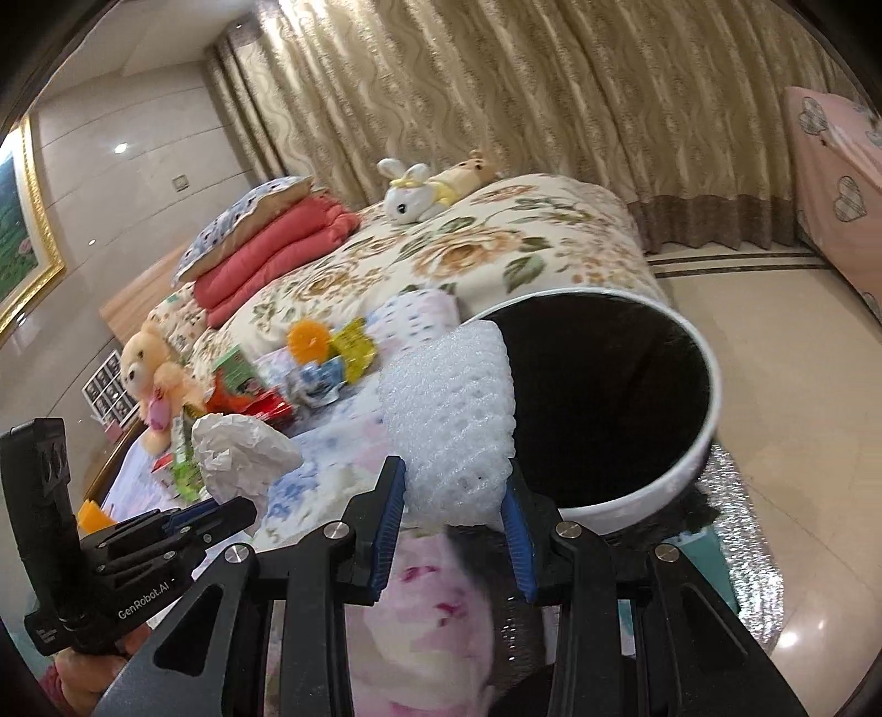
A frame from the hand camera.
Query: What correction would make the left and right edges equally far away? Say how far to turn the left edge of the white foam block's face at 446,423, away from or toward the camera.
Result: Turn it 35 degrees toward the camera.
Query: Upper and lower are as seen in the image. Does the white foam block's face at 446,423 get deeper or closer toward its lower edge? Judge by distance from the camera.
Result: Closer.
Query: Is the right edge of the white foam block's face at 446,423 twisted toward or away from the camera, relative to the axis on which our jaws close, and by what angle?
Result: 31 degrees toward.
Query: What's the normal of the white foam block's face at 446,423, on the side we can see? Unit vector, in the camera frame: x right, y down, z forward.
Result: (-0.53, -0.55, -0.64)
